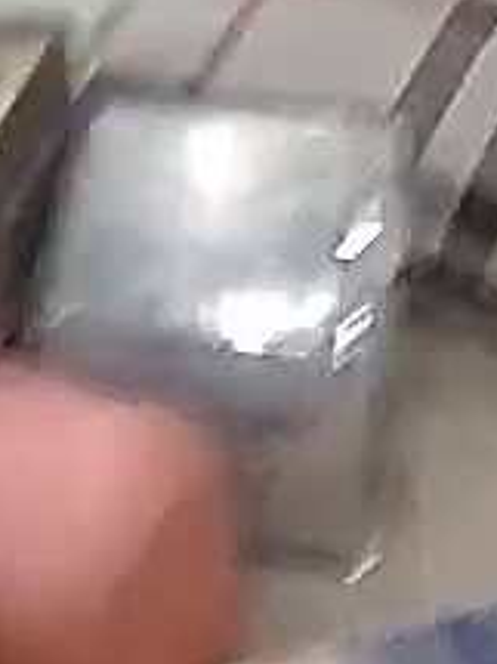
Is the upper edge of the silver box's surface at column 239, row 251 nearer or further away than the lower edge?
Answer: further away
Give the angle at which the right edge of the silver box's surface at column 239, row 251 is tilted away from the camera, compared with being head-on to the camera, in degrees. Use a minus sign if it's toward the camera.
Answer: 1
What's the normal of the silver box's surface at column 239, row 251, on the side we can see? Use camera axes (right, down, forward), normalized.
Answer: [0.02, -0.65, -0.76]
